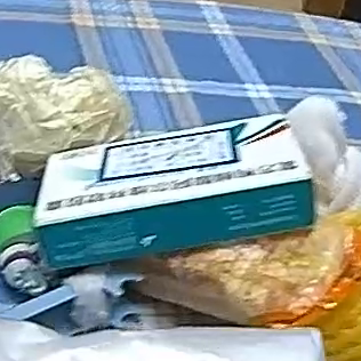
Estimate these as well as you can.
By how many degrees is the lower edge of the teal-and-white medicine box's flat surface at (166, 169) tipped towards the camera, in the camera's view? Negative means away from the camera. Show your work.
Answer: Normal (right, down, forward): [-0.15, -0.86, -0.49]
Result: 61
